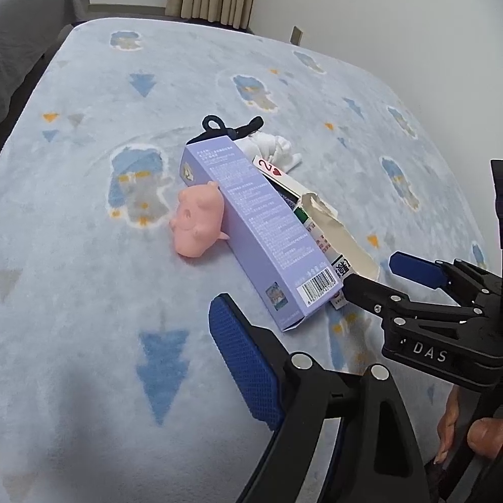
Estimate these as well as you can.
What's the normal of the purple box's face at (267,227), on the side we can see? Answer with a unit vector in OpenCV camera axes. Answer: [0.38, -0.50, -0.78]
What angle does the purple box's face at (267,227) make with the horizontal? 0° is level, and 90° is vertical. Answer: 1°.
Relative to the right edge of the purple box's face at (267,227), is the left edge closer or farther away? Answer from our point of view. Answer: Closer.
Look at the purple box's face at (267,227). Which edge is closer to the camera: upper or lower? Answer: Lower.
